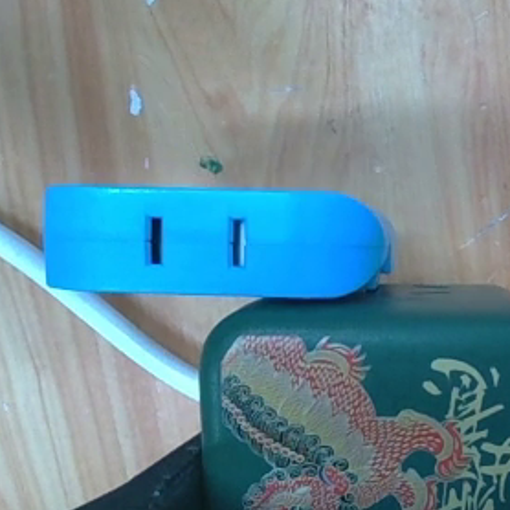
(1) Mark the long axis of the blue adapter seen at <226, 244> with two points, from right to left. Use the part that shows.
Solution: <392, 251> and <44, 236>
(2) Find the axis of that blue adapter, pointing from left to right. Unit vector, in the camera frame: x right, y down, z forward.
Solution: (0.99, 0.03, -0.11)
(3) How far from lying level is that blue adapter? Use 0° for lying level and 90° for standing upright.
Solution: 9°.
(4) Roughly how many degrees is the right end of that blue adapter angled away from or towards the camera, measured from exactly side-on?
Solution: Towards by 8°.
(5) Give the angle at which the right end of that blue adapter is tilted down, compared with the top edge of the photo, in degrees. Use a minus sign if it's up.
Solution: 2
